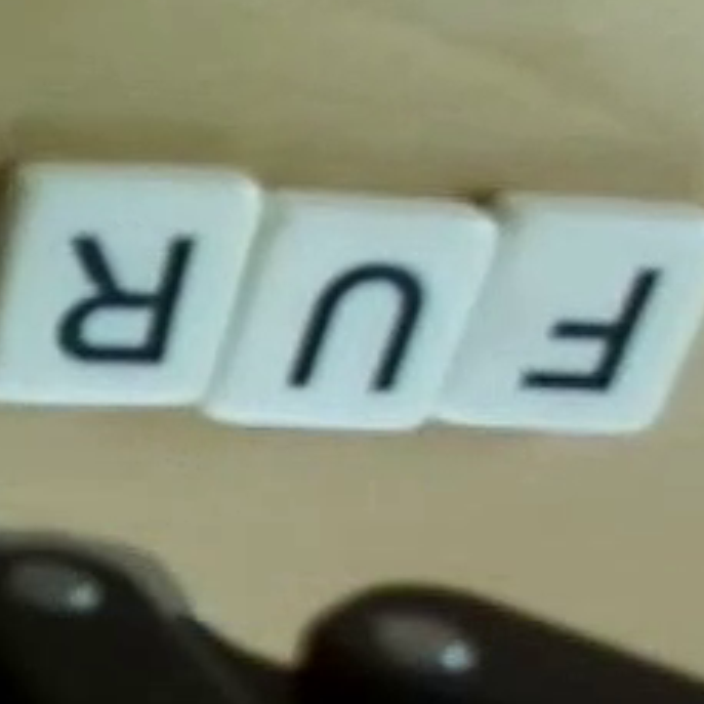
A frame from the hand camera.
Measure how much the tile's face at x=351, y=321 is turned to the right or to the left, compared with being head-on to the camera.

Right by 28 deg

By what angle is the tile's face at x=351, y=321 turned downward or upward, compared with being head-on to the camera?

Down by 32 deg

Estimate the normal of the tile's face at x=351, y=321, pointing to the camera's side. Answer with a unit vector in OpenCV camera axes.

x=0.41, y=0.50, z=-0.76

